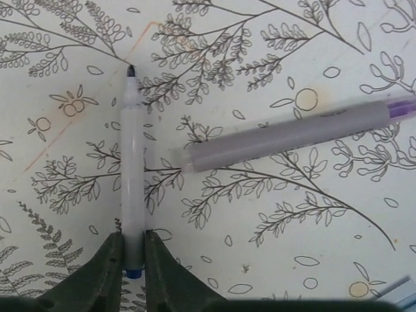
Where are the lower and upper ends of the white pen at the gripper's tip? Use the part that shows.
x=133, y=278 and x=133, y=65
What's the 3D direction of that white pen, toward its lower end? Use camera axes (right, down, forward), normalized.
(-0.02, 1.00, 0.02)
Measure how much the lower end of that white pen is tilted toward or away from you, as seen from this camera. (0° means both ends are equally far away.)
5 degrees away from me
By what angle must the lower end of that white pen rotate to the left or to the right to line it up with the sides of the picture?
0 degrees
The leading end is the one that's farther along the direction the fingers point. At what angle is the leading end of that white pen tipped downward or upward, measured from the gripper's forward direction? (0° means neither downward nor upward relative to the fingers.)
48 degrees upward
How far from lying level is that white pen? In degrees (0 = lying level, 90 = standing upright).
4 degrees
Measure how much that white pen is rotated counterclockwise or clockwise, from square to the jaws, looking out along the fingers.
0 degrees
